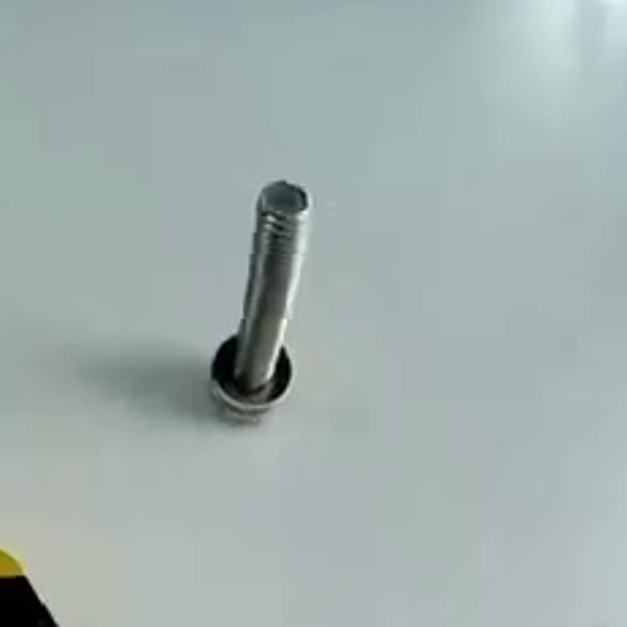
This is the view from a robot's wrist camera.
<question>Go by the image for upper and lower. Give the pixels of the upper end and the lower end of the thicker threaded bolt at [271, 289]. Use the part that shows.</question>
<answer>[286, 182] and [245, 394]</answer>
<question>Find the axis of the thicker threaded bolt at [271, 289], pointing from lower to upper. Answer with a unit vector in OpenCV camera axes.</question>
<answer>(0.20, -0.61, -0.77)</answer>
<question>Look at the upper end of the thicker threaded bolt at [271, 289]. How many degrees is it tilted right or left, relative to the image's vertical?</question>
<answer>11 degrees right</answer>
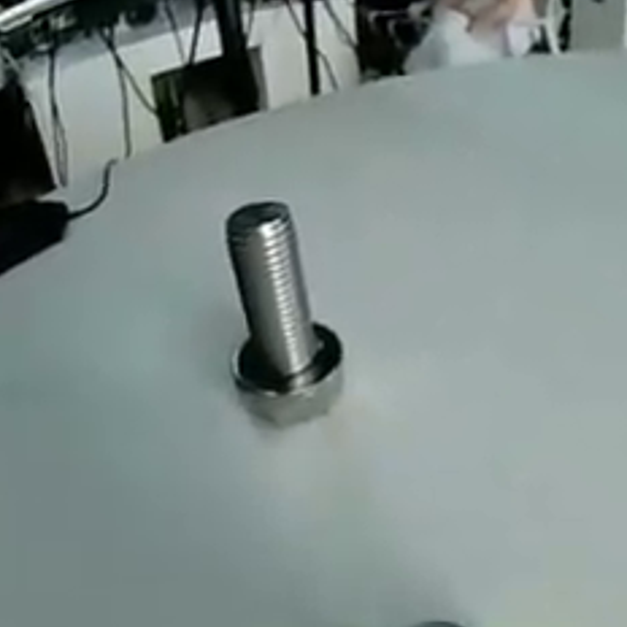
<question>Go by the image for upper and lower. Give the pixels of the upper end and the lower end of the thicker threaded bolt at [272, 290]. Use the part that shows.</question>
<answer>[250, 203] and [296, 376]</answer>
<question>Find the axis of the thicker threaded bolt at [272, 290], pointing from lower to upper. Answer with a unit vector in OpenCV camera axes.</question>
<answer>(-0.20, -0.82, -0.54)</answer>
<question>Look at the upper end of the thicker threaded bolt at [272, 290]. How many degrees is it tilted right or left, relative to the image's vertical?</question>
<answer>15 degrees left</answer>
